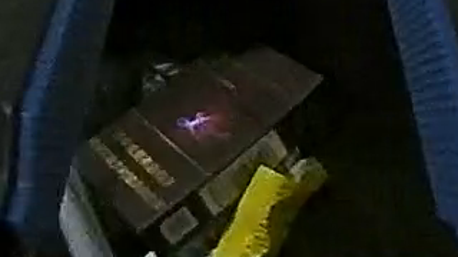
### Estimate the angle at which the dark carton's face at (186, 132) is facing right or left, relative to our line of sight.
22 degrees left.

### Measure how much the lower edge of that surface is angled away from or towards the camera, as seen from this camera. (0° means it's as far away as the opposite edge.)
21 degrees towards the camera.

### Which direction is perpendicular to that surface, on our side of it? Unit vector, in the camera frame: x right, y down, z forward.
[-0.32, -0.33, -0.89]

